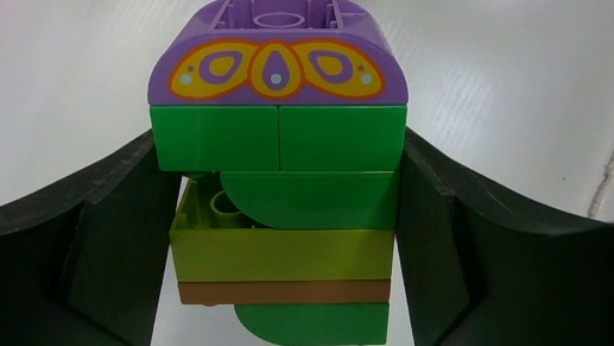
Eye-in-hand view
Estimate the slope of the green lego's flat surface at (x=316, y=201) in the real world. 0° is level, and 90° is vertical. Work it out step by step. Normal (right, down, forward): x=0.02, y=0.56, z=-0.83
Up: x=0.10, y=0.14, z=-0.98
Result: 26°.
